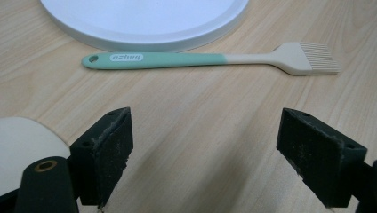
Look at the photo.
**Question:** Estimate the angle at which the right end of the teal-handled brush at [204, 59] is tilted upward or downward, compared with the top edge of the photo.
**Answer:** 1 degree up

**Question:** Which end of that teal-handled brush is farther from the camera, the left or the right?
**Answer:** Right

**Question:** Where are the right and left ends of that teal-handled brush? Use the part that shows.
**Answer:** [341, 57] and [82, 62]

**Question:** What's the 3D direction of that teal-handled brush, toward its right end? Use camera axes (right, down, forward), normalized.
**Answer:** [0.99, -0.05, 0.10]

